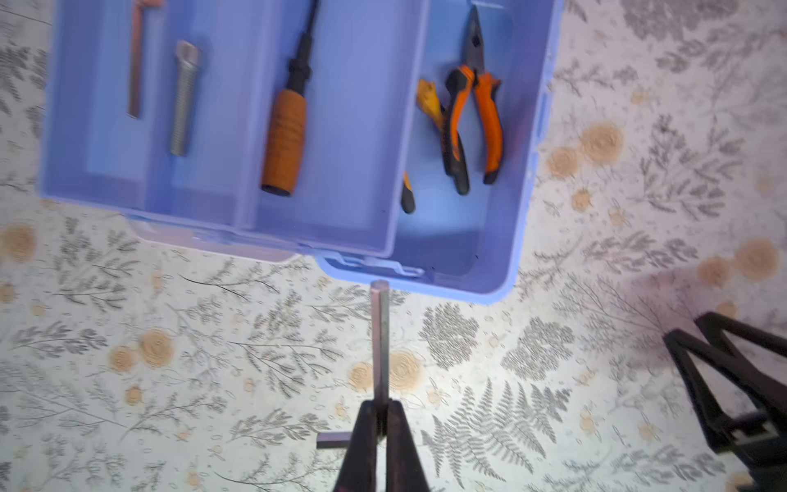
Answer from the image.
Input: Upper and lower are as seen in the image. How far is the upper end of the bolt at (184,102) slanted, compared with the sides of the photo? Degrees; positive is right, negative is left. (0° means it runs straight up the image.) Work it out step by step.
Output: Ends: upper (190,43); lower (178,155)
Result: 6
